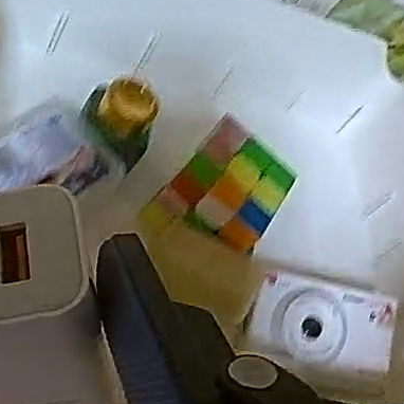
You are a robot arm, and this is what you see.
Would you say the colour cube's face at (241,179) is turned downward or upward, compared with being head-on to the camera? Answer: Up
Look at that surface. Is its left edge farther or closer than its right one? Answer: Closer
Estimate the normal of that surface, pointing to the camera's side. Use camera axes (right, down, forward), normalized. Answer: (0.48, -0.46, -0.74)
